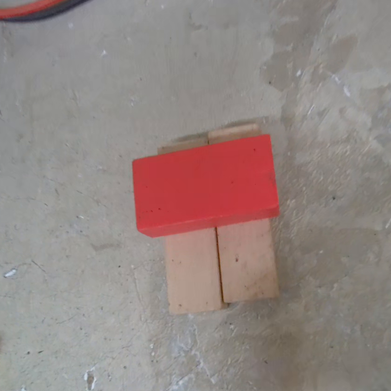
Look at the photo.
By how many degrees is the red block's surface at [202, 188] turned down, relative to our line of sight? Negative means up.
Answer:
-19
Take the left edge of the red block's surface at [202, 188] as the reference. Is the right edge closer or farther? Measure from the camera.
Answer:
closer
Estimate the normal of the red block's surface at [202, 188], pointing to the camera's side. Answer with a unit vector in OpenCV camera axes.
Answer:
x=-0.28, y=-0.30, z=-0.91
